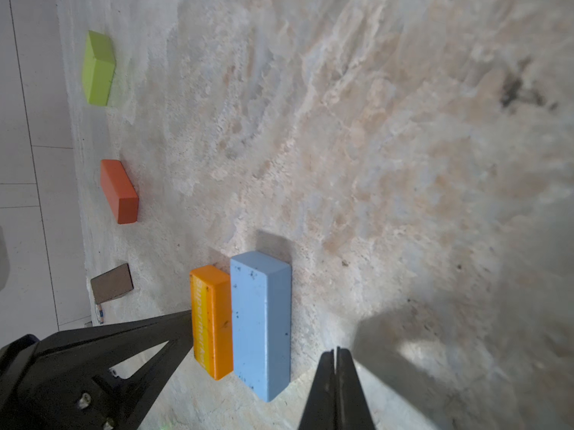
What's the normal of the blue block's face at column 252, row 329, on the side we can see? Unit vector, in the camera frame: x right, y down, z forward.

[-0.75, 0.11, -0.66]

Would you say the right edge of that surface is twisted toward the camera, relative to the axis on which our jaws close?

Yes.

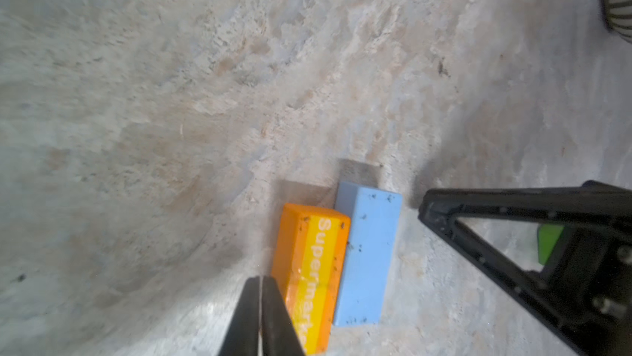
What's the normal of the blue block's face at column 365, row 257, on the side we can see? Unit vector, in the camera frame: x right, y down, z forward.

[0.57, 0.16, -0.81]

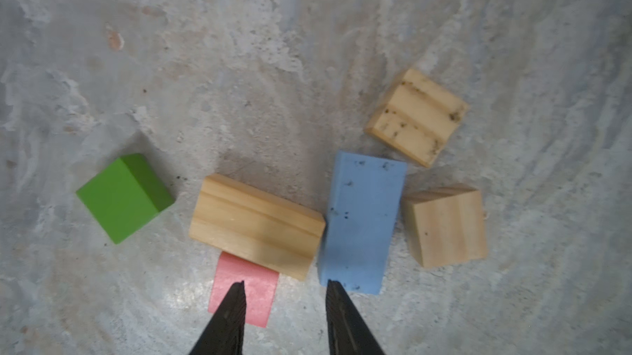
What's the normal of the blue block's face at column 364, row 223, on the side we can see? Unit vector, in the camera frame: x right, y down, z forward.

[0.08, 0.21, -0.97]

